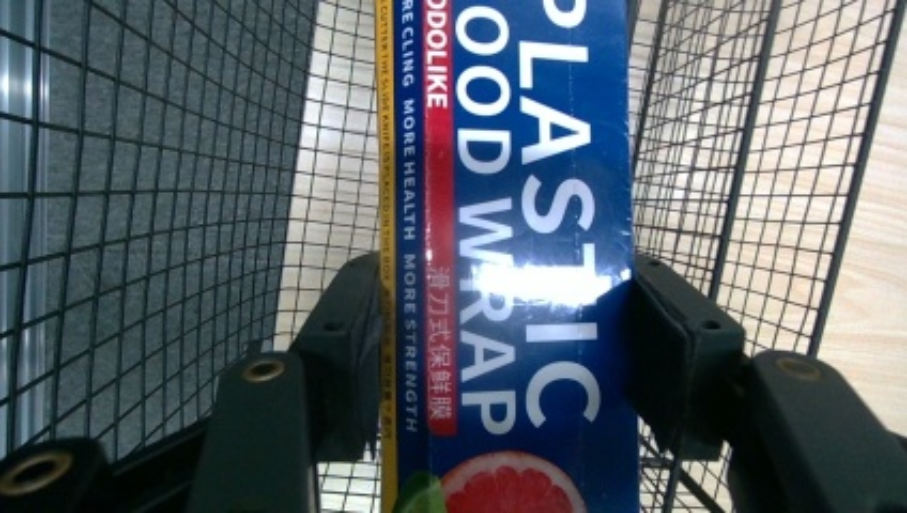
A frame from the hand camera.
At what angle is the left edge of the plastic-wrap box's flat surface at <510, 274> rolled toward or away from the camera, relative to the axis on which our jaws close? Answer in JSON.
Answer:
{"direction": "toward", "degrees": 9}
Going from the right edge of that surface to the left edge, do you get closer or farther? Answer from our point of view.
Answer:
closer
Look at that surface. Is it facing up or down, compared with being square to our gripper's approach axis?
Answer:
up
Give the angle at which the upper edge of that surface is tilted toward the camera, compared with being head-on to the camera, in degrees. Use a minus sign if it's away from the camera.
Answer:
0
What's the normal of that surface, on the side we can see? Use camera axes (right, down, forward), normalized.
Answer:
x=0.16, y=-0.03, z=-0.99
